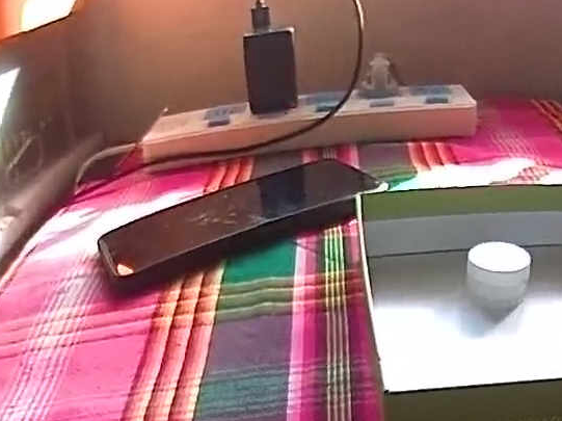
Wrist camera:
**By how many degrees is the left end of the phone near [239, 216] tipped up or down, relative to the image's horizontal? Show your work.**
Ends: left [103, 266]; right [379, 176]
Result: down by 18 deg

